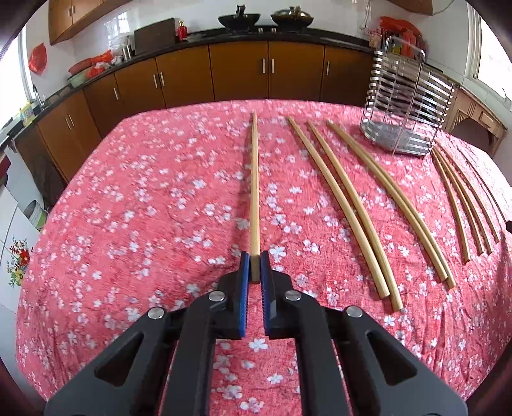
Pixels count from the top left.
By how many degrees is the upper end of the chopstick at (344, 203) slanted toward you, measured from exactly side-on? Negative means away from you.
-42
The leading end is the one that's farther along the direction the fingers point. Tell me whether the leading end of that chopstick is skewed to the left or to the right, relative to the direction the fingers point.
left
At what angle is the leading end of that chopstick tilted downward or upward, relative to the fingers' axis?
up by 35 deg
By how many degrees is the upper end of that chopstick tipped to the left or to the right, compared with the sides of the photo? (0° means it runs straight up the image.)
left by 28 deg
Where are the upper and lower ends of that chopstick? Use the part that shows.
(288, 116) and (385, 297)
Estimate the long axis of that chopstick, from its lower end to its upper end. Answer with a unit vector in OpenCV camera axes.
[-0.16, -0.76, 0.63]
